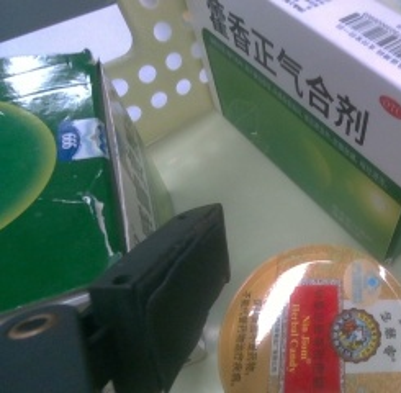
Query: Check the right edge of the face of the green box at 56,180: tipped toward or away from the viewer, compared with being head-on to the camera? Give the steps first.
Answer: Normal (right, down, forward): (-0.17, -0.58, -0.80)
Result: toward the viewer
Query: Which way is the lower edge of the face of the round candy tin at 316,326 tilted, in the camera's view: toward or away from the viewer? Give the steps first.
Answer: Normal (right, down, forward): (-0.25, -0.53, -0.81)
Result: toward the viewer
